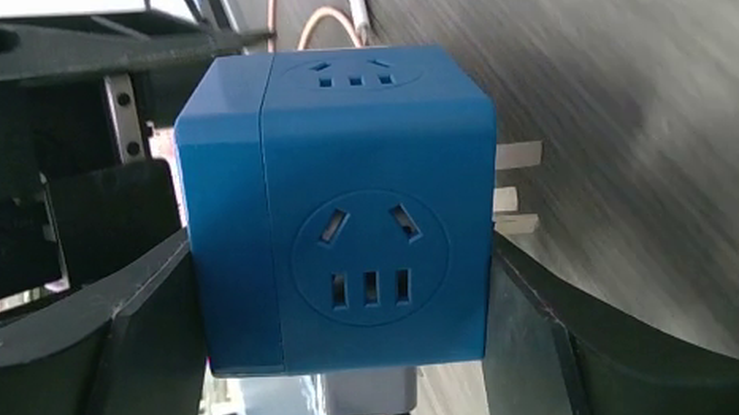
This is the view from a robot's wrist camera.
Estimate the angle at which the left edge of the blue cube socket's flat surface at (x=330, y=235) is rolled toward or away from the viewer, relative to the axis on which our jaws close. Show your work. Normal (right, down, forward): x=0.07, y=0.38, z=-0.92
Line between the fingertips: x=1.00, y=0.01, z=0.02
Result: toward the viewer by 3°
